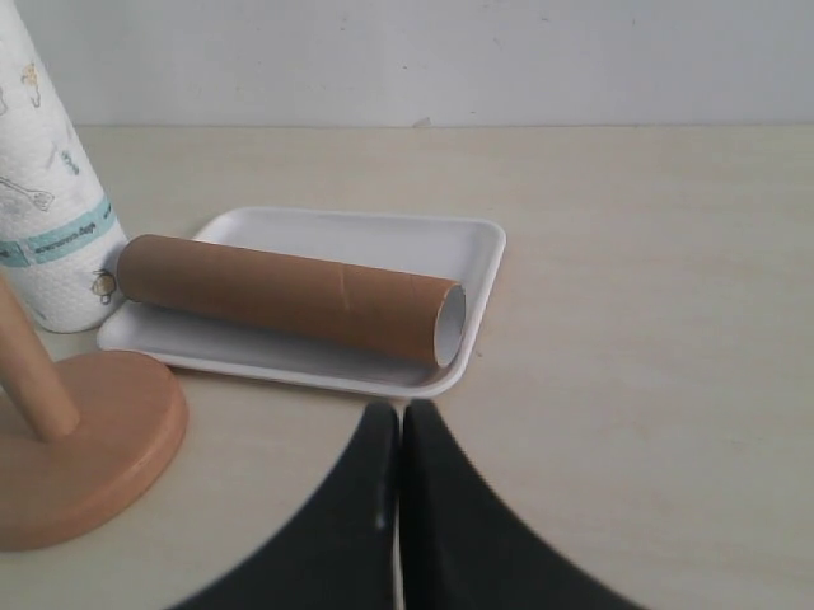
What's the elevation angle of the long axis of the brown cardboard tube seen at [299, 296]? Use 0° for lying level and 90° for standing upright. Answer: 1°
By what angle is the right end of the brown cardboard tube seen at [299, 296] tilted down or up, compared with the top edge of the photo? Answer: down by 11°
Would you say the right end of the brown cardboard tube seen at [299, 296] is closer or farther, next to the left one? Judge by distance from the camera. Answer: closer
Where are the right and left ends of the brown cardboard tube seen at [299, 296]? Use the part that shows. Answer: [463, 328] and [118, 261]
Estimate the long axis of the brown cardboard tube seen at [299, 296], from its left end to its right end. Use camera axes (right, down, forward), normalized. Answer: [0.89, 0.16, -0.43]
